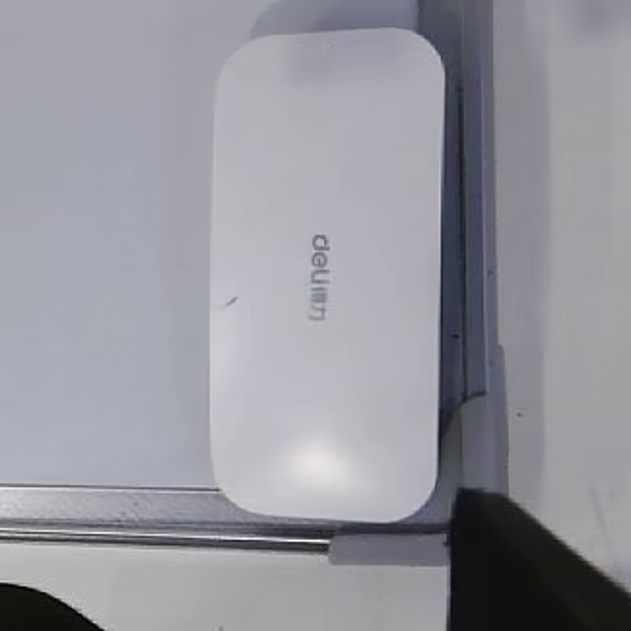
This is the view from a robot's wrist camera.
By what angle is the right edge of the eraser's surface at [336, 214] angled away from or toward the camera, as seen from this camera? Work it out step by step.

Normal (right, down, forward): (-0.18, -0.08, -0.98)
Result: 9° toward the camera

